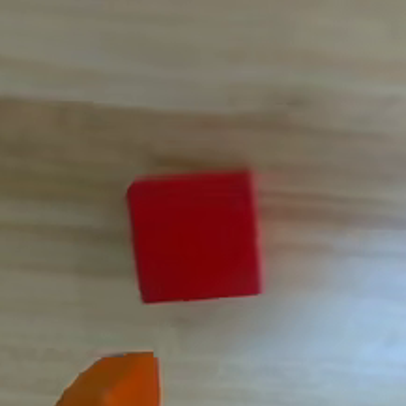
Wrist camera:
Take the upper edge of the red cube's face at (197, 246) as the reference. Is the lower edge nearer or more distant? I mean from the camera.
more distant
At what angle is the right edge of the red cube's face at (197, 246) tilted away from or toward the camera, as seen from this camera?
toward the camera by 7 degrees
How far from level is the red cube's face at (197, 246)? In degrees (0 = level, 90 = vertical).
3 degrees
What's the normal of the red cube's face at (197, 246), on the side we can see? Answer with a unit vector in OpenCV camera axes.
[-0.12, 0.14, -0.98]
